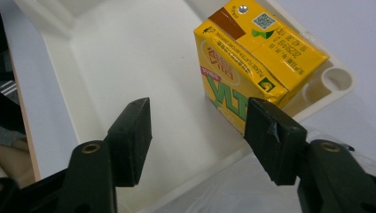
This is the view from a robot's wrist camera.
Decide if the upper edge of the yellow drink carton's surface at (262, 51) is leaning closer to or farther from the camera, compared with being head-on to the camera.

farther from the camera

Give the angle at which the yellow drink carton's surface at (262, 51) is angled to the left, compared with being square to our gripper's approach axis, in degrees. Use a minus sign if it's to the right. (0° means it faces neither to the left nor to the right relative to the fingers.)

14

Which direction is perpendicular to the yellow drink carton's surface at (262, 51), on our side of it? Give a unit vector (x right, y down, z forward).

x=-0.19, y=-0.28, z=-0.94

